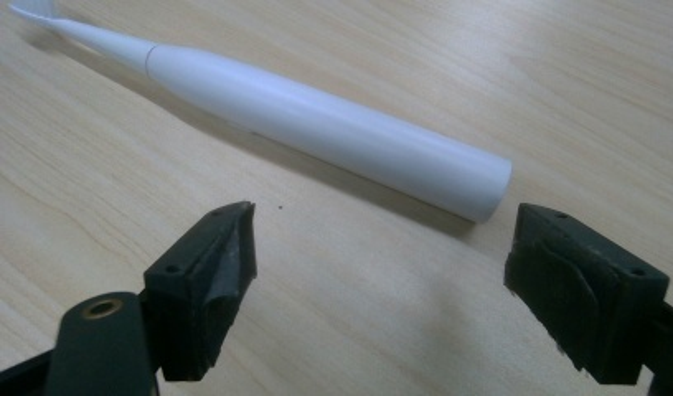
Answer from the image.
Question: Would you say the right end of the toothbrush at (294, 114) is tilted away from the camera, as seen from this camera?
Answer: nope

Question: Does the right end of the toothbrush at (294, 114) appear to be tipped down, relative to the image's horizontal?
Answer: yep

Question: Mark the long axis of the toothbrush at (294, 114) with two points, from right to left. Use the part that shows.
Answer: (502, 197) and (11, 2)

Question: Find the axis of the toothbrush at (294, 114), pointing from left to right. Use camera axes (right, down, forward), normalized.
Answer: x=0.91, y=0.38, z=-0.17

